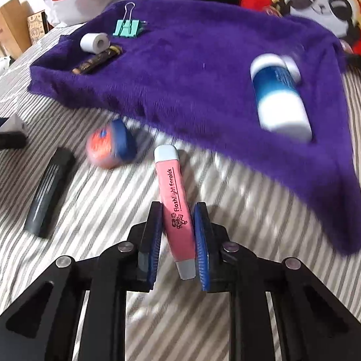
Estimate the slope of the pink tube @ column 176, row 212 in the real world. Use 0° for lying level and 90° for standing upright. 3 degrees
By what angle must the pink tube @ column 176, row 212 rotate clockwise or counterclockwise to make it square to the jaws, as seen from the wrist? Turn it 14 degrees CW
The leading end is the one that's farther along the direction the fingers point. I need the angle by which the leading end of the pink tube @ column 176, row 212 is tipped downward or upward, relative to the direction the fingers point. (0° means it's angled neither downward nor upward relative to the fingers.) 48 degrees up
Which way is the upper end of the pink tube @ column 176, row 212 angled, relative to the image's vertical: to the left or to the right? Left
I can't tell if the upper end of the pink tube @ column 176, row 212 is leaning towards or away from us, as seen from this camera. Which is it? Away
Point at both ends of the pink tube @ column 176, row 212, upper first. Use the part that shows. column 163, row 144 and column 189, row 279
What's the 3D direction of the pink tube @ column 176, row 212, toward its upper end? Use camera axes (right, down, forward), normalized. [-0.19, -0.92, 0.34]
